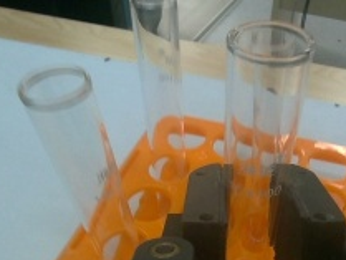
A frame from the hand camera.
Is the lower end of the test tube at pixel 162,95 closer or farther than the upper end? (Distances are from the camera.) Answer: farther
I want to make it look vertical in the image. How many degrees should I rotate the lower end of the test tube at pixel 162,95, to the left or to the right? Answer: turn it left by 6 degrees
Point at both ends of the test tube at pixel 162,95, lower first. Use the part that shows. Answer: 171,178 and 152,0
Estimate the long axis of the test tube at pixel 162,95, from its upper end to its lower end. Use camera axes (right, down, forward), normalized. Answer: (0.05, 0.72, 0.69)
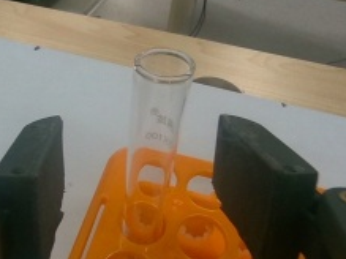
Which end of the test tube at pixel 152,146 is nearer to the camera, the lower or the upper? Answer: upper
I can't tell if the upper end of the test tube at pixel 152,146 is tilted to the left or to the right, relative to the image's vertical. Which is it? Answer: right
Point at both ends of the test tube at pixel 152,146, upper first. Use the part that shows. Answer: 166,49 and 138,242
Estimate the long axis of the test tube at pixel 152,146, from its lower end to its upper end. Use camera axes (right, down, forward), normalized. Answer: (0.14, -0.72, -0.68)
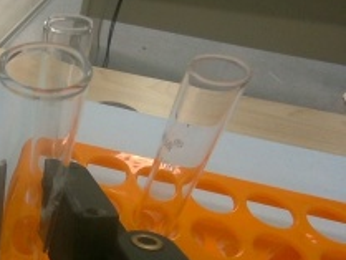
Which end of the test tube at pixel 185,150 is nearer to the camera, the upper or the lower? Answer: upper
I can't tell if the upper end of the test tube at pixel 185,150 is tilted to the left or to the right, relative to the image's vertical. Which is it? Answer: right
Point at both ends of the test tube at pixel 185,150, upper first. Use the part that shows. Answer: 221,55 and 153,234
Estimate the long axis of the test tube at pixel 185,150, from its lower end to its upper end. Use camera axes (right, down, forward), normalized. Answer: (0.18, -0.71, -0.68)
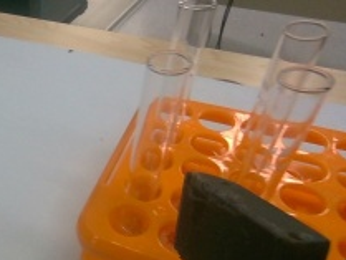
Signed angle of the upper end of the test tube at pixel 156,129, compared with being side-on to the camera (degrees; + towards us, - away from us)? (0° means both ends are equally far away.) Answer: 54
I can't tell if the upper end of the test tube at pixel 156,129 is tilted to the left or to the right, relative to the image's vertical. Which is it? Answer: right
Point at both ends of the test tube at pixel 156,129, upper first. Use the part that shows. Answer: 173,51 and 140,199
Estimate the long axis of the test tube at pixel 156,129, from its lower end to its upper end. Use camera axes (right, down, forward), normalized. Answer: (0.15, -0.61, -0.78)
